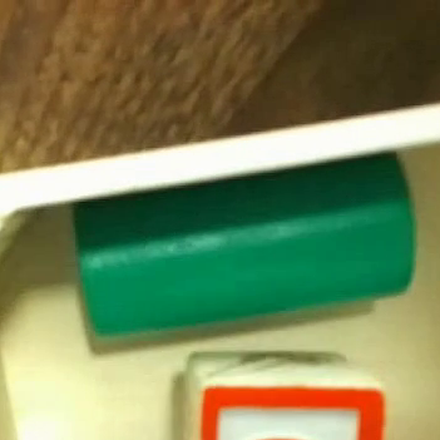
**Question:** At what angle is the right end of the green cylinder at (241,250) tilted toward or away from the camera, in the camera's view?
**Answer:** away by 5 deg

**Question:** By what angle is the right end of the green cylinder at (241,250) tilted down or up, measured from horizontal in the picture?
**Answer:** up by 10 deg

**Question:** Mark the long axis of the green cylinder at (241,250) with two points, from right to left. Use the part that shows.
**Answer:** (414,221) and (80,278)

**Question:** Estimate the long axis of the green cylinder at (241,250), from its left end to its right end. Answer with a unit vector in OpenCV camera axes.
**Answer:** [0.99, -0.15, 0.07]

